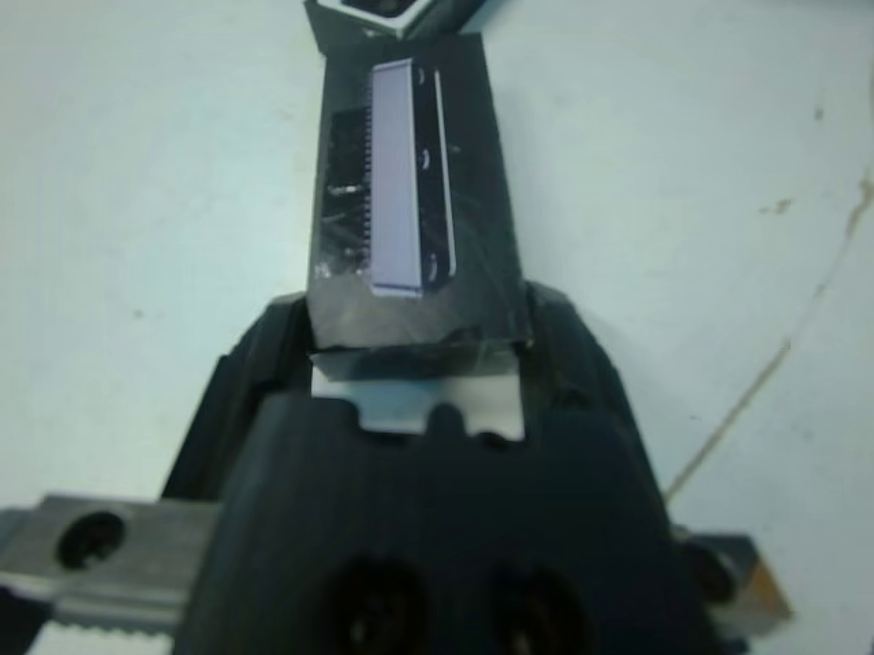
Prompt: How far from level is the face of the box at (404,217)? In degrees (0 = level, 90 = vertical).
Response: 1°

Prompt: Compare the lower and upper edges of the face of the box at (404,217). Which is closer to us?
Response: lower

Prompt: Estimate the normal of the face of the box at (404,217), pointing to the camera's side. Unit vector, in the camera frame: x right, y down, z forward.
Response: x=-0.06, y=-0.35, z=-0.94

